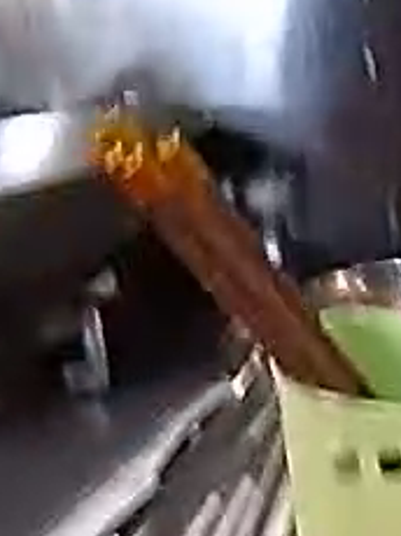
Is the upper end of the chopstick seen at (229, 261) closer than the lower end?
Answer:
yes
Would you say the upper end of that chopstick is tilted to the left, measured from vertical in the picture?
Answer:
yes
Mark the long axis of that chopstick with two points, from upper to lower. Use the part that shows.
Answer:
(111, 115) and (349, 408)
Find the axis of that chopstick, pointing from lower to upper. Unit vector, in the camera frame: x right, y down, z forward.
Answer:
x=-0.57, y=-0.67, z=-0.48
